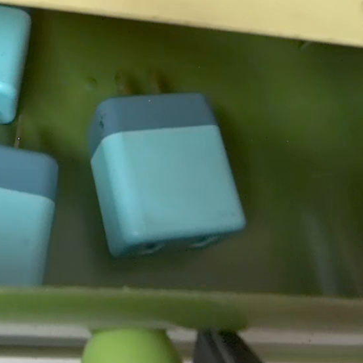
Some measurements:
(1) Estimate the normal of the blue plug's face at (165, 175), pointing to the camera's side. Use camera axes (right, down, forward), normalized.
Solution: (0.35, -0.37, -0.86)
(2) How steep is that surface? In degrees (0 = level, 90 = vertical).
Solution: 3°
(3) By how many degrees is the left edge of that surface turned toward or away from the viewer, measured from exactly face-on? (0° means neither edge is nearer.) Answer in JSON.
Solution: {"direction": "toward", "degrees": 20}
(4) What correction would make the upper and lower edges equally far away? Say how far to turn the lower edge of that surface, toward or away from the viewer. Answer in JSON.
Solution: {"turn": "away", "degrees": 24}
